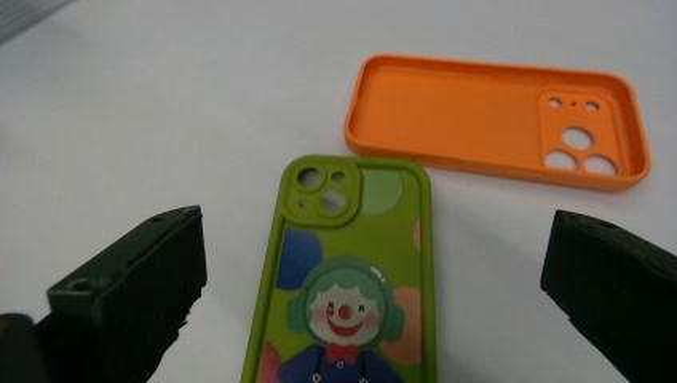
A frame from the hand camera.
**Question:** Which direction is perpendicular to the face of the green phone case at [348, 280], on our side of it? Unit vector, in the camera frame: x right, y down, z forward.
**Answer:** [-0.06, -0.49, -0.87]

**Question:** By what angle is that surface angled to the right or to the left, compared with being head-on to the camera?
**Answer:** 2° to the left

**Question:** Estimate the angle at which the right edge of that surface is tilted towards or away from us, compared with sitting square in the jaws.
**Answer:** 4° towards us

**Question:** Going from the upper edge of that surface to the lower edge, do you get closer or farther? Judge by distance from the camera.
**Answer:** closer

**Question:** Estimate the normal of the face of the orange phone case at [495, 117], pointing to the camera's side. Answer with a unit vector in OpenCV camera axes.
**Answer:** [-0.08, -0.47, -0.88]

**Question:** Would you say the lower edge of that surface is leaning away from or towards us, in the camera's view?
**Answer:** towards us

